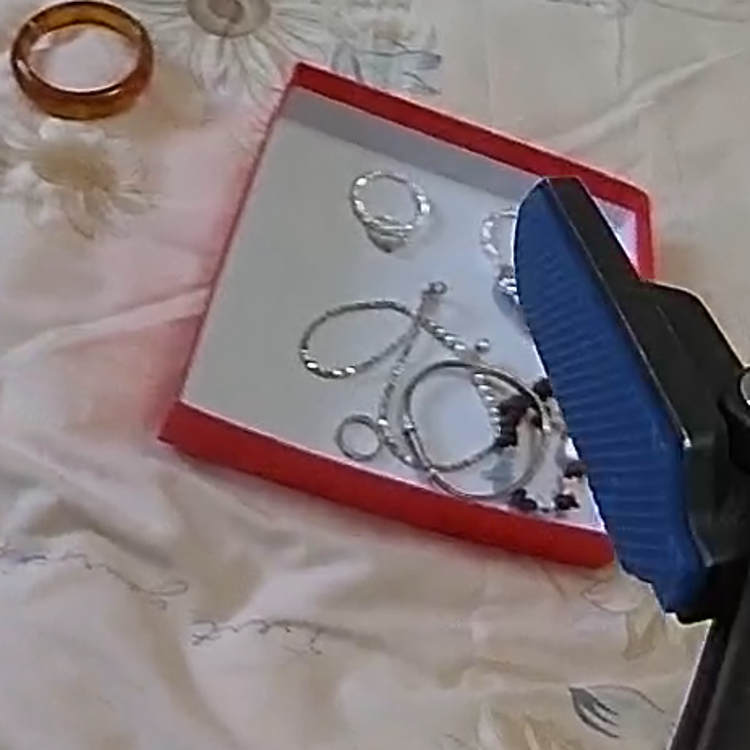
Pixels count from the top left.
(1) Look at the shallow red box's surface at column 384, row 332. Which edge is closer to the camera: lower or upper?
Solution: the lower edge
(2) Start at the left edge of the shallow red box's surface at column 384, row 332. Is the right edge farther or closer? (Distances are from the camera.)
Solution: farther
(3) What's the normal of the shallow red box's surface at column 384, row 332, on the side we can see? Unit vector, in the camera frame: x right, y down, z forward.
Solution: (0.33, -0.45, -0.83)
